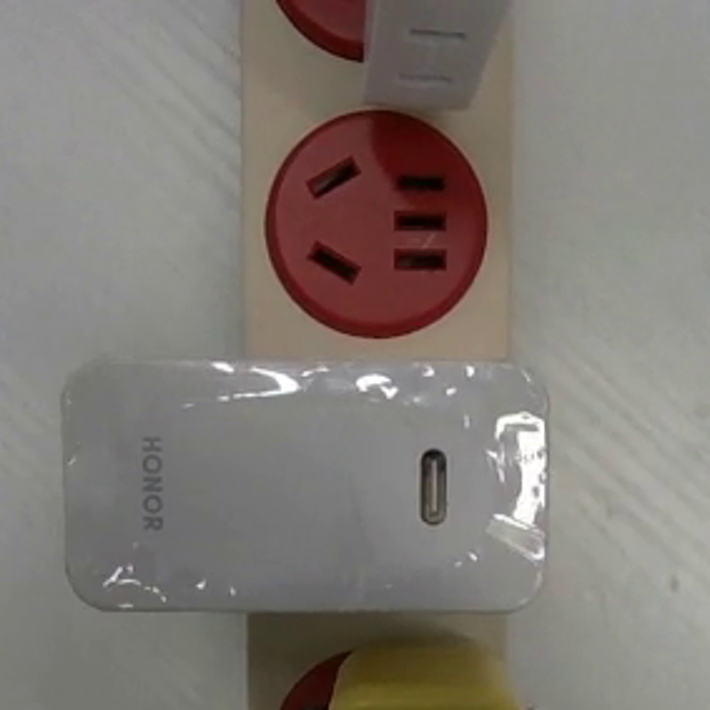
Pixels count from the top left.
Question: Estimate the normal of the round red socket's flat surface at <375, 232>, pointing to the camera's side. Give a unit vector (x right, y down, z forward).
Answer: (-0.05, -0.17, -0.98)

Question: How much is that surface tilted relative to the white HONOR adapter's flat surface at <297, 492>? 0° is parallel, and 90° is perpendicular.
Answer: 1 degree

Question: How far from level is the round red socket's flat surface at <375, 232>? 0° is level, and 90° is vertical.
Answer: 3 degrees

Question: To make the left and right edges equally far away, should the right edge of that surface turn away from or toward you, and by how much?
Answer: Turn it away from me by 2 degrees

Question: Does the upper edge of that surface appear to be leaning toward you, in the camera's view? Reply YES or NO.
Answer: NO

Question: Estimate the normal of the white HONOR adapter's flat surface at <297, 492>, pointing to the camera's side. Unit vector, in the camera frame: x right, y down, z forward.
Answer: (-0.07, -0.18, -0.98)

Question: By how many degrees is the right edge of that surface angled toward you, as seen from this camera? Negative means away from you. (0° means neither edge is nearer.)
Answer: 7

